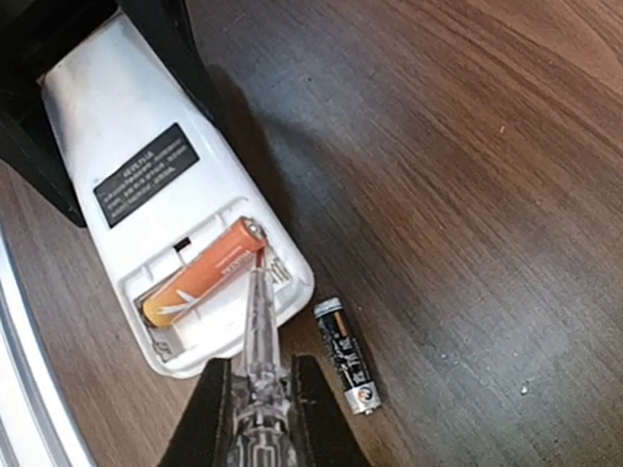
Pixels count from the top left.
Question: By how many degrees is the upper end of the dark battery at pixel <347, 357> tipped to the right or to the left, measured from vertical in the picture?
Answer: Left by 21 degrees.

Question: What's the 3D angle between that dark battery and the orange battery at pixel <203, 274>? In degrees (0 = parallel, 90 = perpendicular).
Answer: 75 degrees.

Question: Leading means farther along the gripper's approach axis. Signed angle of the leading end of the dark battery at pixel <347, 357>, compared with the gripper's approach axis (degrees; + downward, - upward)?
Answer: -31

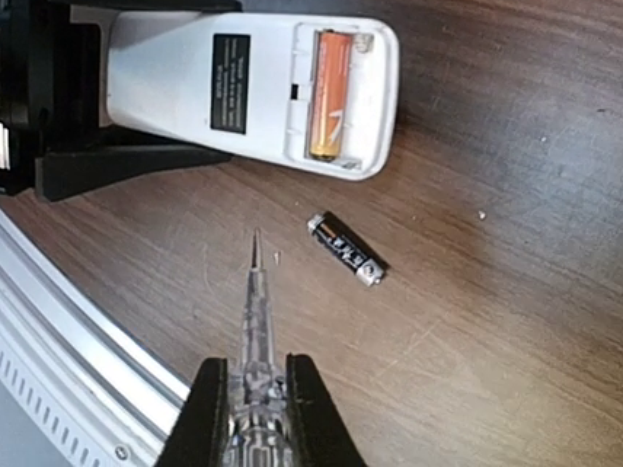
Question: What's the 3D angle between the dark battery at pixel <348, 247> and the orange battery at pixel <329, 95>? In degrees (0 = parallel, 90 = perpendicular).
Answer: 64 degrees.

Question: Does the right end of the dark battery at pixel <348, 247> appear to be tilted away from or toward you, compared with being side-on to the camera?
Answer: Toward.

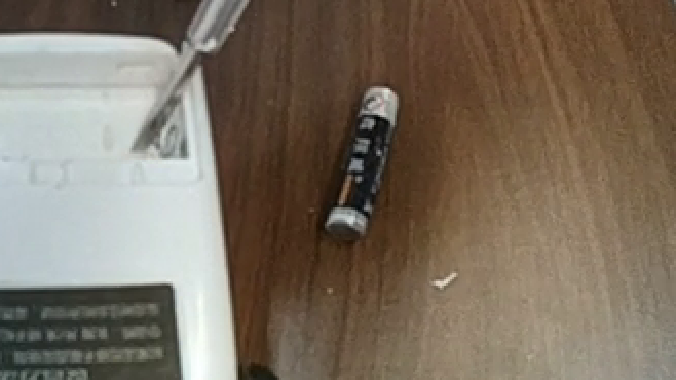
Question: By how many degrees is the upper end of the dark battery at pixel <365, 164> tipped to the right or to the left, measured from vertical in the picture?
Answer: Right by 15 degrees.

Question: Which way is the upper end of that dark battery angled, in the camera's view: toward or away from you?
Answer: Away.

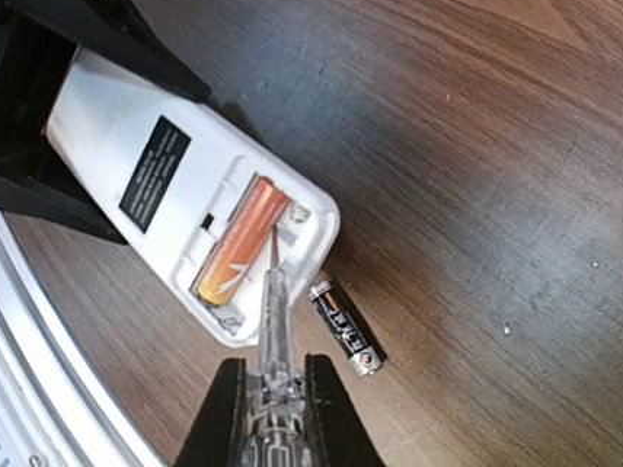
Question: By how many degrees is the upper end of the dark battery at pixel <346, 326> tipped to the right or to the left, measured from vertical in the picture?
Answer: Left by 32 degrees.

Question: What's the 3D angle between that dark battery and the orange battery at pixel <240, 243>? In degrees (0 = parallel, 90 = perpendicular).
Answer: 70 degrees.

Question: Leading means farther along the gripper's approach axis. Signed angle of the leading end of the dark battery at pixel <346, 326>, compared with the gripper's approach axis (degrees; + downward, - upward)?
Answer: -31

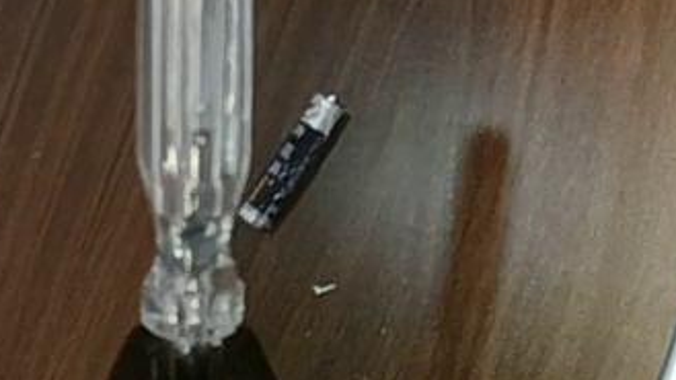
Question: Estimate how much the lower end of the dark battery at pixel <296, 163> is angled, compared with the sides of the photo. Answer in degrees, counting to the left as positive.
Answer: 34

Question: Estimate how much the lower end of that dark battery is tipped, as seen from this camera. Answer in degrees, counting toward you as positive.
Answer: -3

